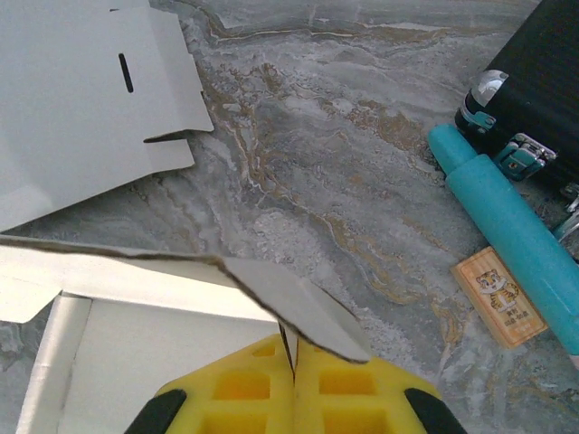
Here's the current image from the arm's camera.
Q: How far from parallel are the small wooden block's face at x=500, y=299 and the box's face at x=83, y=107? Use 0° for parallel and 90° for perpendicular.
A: 1°
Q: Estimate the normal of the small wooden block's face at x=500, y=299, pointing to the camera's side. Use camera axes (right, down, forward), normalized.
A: [-0.14, -0.24, -0.96]
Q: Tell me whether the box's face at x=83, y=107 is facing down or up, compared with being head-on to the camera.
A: up
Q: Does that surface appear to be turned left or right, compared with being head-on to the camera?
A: left
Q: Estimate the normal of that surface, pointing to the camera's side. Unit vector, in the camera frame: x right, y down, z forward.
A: [-0.13, -0.22, -0.97]
